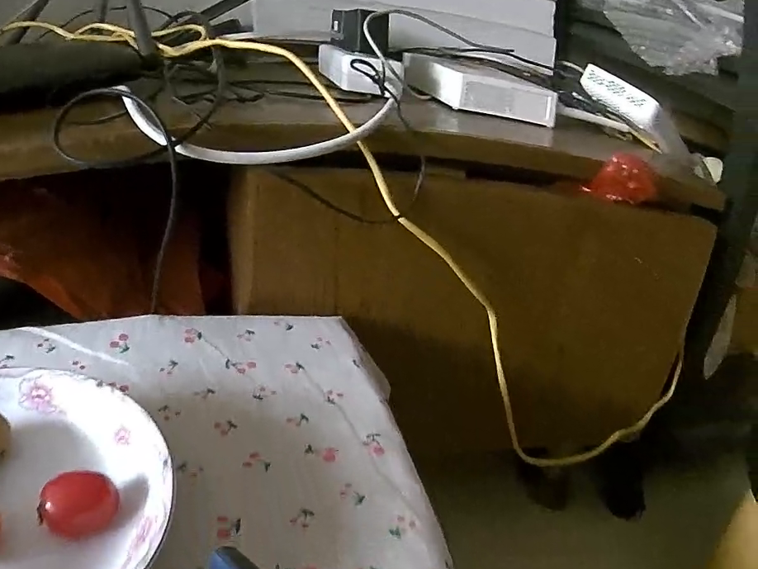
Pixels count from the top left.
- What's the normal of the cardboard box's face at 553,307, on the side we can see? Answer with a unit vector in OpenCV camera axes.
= (0.30, 0.37, -0.88)
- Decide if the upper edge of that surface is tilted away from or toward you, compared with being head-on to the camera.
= toward
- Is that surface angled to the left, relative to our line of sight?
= no
